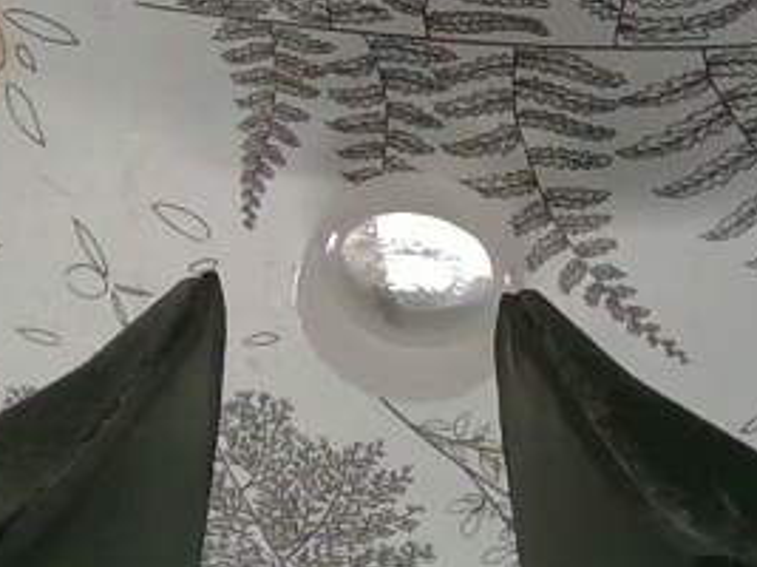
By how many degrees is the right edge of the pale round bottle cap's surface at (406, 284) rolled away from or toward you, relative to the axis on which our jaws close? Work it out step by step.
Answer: Normal (right, down, forward): (-0.15, 0.52, -0.84)
Line between the fingertips: (1.00, 0.00, 0.00)
Result: toward by 8 deg
